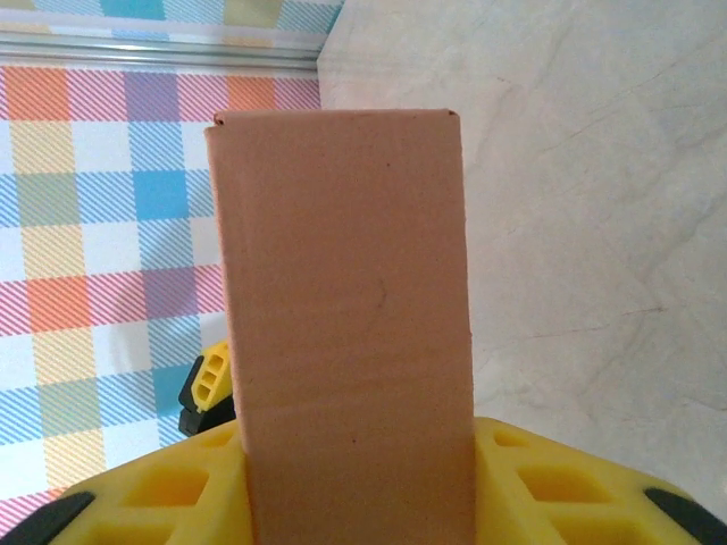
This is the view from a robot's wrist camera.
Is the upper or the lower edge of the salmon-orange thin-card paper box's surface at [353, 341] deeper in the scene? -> Lower
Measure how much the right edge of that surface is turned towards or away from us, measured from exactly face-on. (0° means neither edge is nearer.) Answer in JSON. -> {"direction": "away", "degrees": 7}
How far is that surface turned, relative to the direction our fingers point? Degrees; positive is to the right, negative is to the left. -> 9
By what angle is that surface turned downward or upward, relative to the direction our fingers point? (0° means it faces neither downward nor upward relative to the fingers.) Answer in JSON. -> {"direction": "up", "degrees": 20}
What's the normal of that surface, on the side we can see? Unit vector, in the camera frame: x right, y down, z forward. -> (0.14, 0.10, -0.98)
